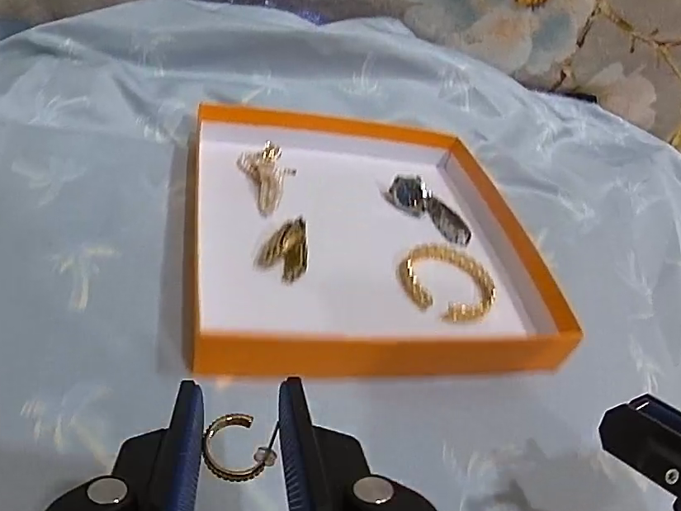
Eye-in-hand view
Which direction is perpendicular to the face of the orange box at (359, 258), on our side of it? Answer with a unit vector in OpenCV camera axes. x=0.26, y=-0.72, z=-0.65
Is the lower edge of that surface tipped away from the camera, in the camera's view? Nope.
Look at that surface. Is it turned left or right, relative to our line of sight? Right.
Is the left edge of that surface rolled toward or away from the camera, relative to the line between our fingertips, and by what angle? 6 degrees toward the camera.
